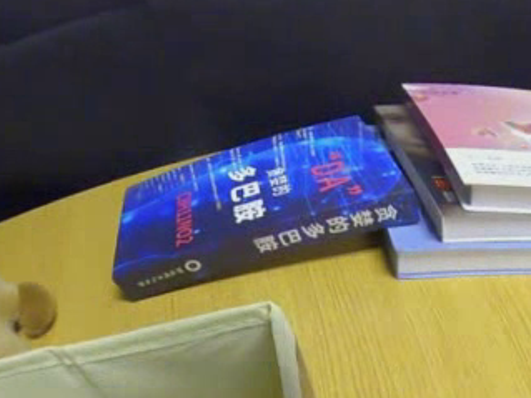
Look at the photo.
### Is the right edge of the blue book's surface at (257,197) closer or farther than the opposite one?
closer

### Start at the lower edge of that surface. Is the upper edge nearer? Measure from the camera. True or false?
false

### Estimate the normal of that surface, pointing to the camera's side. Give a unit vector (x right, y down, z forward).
x=-0.35, y=-0.76, z=-0.55

